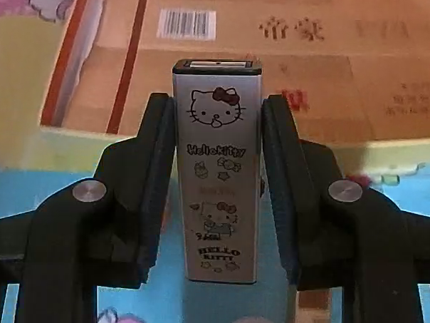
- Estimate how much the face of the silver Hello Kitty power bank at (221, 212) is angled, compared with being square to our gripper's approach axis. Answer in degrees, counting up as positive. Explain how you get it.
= Normal (right, down, forward): [-0.08, 0.48, -0.87]
Fingers: [0.00, -0.61, 0.80]
Result: 9
